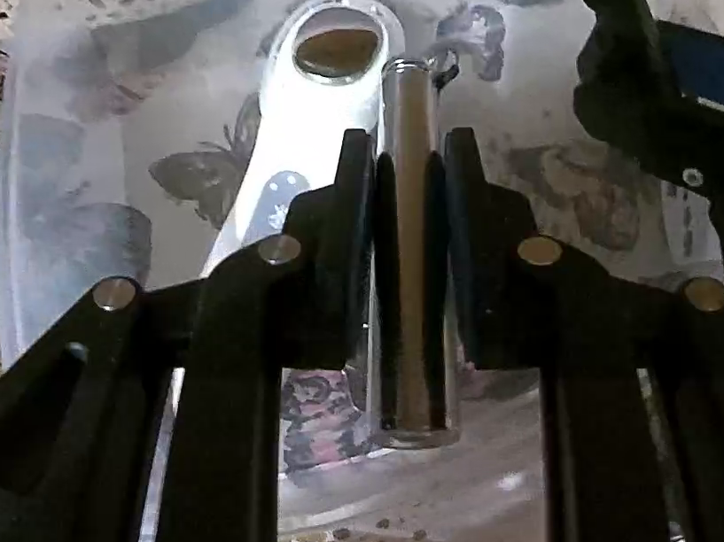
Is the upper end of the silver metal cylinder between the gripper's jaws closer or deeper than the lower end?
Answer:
deeper
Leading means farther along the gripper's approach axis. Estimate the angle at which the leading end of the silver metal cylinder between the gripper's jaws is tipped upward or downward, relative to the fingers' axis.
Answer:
up by 24°
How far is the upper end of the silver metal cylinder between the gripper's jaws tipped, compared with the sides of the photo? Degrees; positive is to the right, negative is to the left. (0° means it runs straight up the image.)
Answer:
-2
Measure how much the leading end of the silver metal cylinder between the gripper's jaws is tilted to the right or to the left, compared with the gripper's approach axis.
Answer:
left by 1°
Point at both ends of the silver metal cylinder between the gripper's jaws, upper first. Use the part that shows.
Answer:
405,57 and 416,447
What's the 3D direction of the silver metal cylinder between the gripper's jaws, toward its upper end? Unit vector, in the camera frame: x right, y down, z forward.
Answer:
x=0.03, y=-0.92, z=0.39
